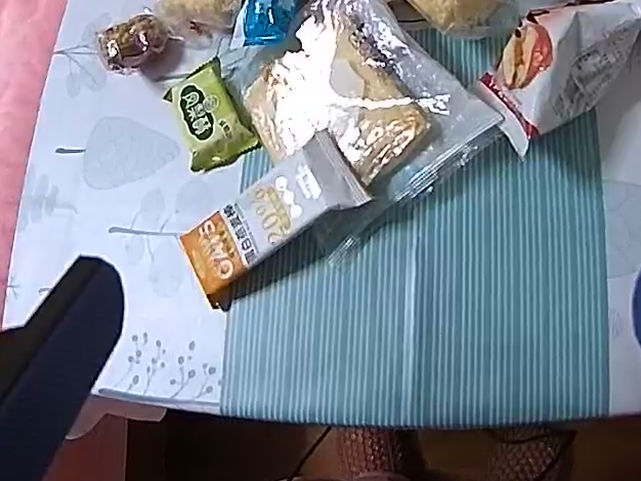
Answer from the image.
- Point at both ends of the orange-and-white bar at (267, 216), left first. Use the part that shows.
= (189, 274) and (345, 157)
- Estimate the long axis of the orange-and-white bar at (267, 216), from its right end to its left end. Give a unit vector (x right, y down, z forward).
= x=-0.76, y=0.55, z=0.35
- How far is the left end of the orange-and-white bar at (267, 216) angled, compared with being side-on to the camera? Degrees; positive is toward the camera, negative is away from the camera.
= -24
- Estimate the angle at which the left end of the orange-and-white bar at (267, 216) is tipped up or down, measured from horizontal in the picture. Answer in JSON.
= {"direction": "down", "degrees": 37}
